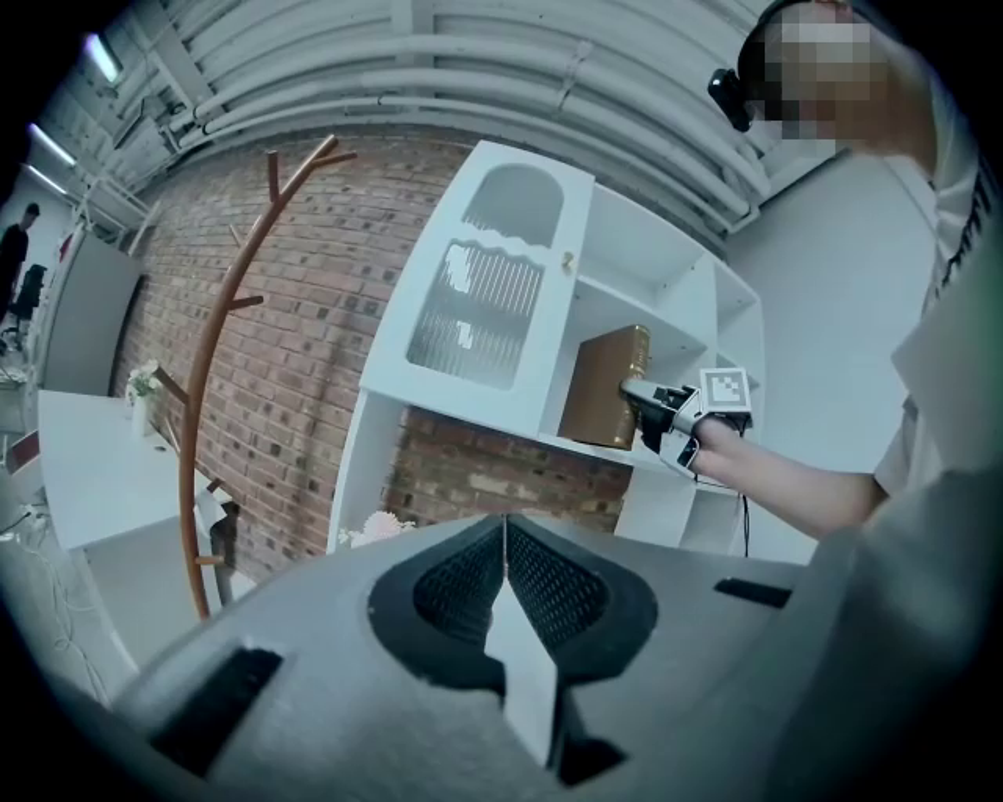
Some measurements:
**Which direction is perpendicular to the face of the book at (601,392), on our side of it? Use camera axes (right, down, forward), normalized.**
[-0.86, -0.31, -0.40]

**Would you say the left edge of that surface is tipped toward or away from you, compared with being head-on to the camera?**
Away from me

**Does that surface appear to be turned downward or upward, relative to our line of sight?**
Upward

